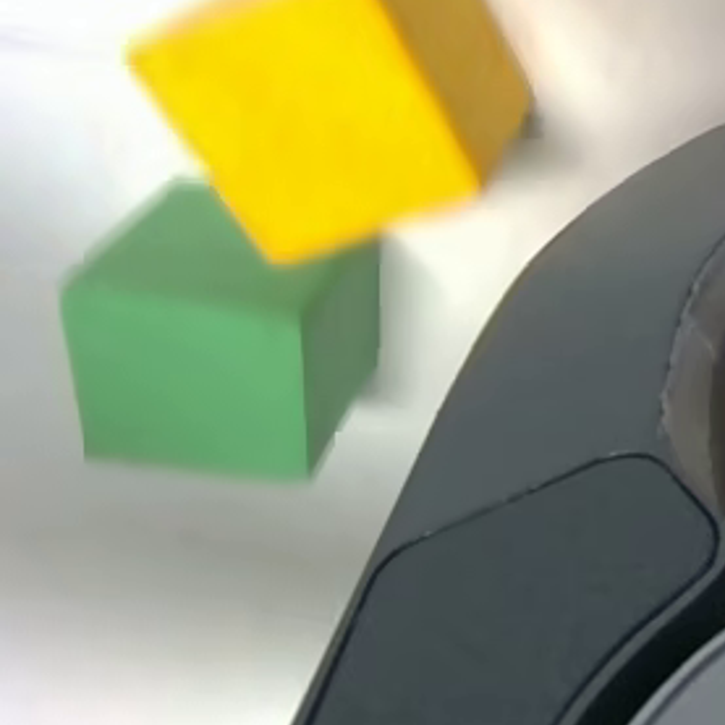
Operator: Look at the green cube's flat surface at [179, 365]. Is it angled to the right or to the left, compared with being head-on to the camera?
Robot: Left.
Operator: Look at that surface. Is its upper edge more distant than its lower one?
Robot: No.
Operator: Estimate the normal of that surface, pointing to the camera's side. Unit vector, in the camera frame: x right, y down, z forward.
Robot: x=-0.31, y=0.57, z=-0.76
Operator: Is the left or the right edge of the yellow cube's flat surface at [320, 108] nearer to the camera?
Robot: The right edge.
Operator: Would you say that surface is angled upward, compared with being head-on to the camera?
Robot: No.
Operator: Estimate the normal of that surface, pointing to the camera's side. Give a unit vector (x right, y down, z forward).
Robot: x=-0.31, y=0.59, z=-0.75
